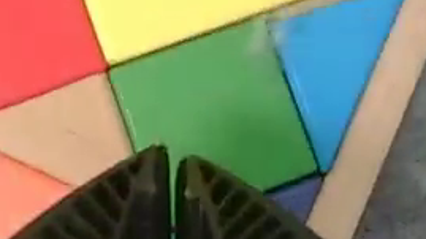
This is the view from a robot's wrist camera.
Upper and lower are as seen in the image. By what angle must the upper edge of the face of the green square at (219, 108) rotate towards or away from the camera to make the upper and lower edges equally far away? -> turn it 4° towards the camera
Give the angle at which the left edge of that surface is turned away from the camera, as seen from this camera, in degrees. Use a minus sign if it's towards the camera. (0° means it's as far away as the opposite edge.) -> -4
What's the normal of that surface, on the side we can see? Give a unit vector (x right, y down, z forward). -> (0.07, -0.05, -1.00)
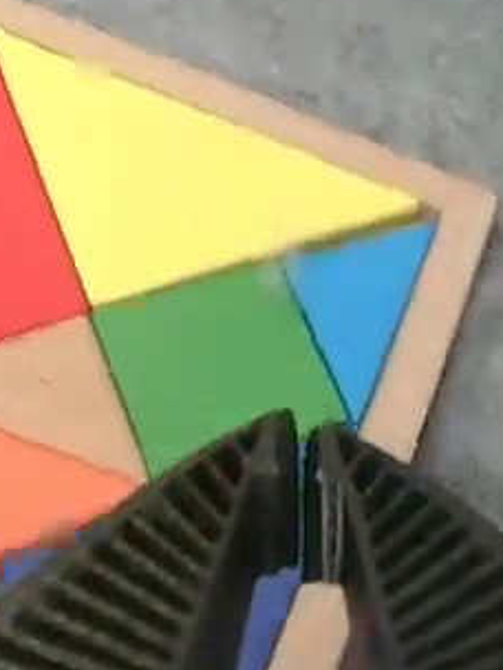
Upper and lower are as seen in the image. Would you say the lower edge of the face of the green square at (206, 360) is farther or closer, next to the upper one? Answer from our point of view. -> closer
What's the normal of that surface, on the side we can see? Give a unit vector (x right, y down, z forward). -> (0.10, -0.39, -0.92)
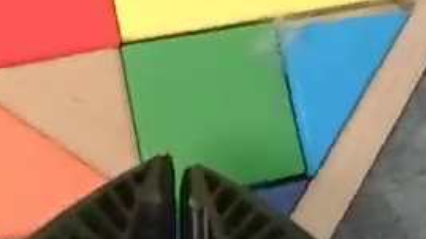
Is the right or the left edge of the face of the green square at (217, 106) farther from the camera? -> right
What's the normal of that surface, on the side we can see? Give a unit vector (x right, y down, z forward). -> (0.18, -0.10, -0.98)
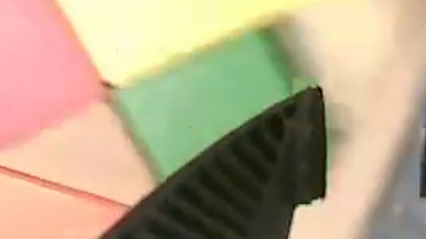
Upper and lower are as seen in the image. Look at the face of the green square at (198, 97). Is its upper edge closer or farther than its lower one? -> closer
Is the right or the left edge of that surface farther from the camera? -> left
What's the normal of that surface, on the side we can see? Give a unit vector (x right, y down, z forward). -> (-0.17, 0.38, -0.91)
